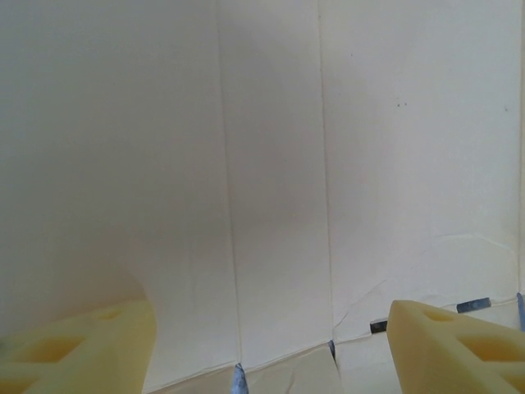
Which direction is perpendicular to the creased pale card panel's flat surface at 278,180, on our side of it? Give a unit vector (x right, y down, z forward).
(0.44, 0.05, -0.90)
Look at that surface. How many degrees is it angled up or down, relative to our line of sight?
1 degree down
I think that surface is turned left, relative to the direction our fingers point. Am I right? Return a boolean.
false
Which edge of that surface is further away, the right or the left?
right
